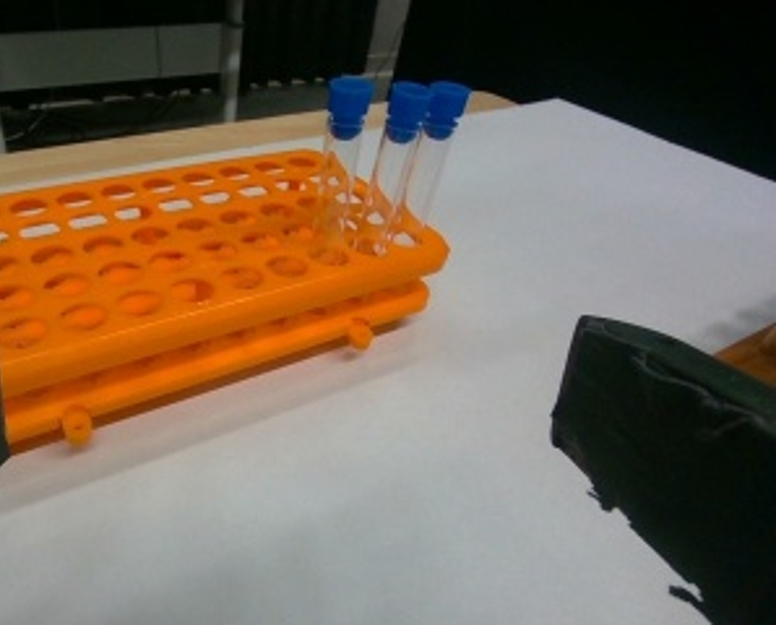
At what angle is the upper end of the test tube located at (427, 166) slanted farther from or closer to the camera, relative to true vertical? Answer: Farther from the camera by 7 degrees.
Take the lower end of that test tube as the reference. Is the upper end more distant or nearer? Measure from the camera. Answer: Nearer.
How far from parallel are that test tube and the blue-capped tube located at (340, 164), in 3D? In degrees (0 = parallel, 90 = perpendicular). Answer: 12 degrees.
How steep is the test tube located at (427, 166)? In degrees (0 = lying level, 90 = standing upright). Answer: 83 degrees.
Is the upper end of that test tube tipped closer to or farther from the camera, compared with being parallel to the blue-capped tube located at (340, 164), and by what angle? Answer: Farther from the camera by 12 degrees.
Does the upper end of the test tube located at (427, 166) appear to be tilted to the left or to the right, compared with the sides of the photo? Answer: To the right.
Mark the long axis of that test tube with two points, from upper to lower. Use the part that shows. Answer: (452, 82) and (404, 243)
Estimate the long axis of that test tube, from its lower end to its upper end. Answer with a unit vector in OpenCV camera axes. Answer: [0.25, -0.83, -0.49]
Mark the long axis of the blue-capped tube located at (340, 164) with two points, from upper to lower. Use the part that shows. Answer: (352, 76) and (329, 246)
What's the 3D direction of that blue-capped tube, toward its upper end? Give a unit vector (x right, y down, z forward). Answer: [0.18, -0.72, -0.67]
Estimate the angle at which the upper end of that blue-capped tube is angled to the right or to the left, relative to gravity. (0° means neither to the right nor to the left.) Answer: To the left by 4 degrees.
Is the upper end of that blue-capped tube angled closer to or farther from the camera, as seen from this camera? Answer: Closer to the camera.
